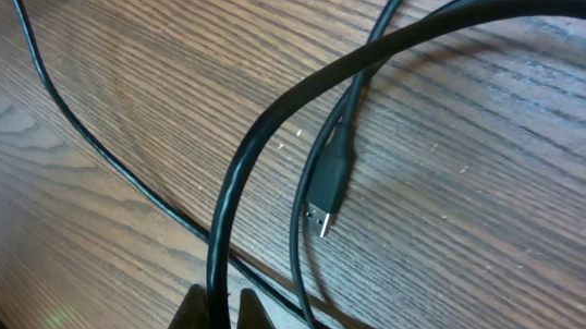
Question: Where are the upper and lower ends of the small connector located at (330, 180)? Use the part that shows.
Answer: (347, 125) and (313, 234)

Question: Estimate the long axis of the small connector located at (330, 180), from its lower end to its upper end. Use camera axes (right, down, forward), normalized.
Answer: x=0.25, y=-0.93, z=-0.26

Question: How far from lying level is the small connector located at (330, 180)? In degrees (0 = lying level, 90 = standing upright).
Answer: 1 deg

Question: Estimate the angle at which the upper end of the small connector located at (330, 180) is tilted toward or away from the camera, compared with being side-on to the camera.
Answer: toward the camera by 16 deg

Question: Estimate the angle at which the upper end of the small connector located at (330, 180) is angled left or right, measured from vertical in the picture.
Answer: right by 18 deg

